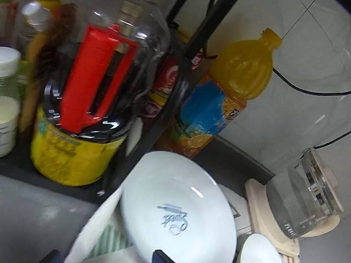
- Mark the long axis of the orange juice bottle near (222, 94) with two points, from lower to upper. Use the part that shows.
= (167, 156) and (274, 33)
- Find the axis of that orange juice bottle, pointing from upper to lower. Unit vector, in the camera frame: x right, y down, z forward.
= (-0.59, 0.69, 0.42)
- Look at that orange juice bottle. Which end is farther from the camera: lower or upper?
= Lower.
